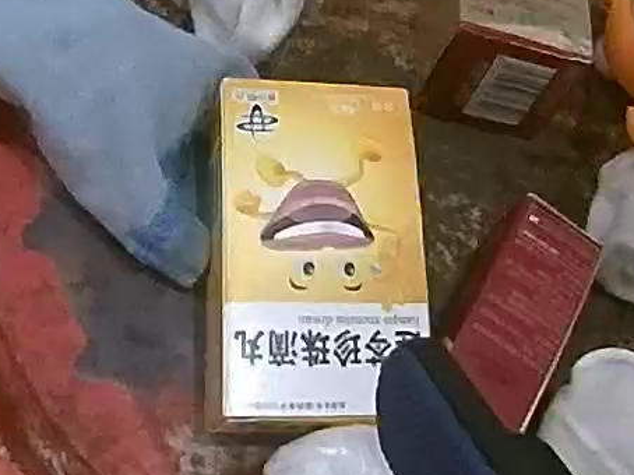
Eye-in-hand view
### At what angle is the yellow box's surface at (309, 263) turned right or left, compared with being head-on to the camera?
15 deg right

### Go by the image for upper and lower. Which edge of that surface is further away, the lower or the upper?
upper

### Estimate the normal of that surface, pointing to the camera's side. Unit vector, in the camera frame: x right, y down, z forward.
x=0.26, y=-0.30, z=-0.92

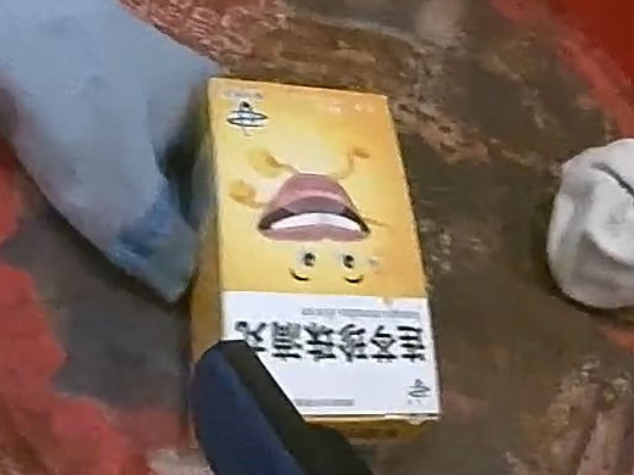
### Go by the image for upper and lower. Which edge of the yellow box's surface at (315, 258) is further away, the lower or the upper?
upper

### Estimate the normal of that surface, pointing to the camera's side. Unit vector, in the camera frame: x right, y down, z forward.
x=0.35, y=-0.47, z=-0.81

